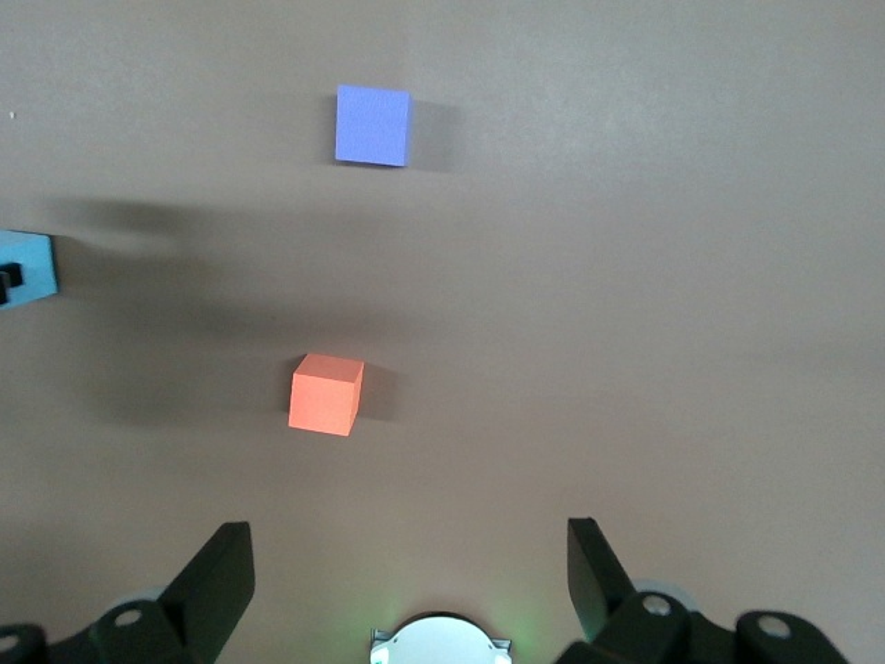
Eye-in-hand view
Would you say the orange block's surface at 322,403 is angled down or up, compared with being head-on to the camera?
down
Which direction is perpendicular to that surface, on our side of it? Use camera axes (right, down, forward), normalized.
x=-0.01, y=0.29, z=-0.96
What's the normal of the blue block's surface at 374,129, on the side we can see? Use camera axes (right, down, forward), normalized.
x=0.01, y=0.34, z=-0.94
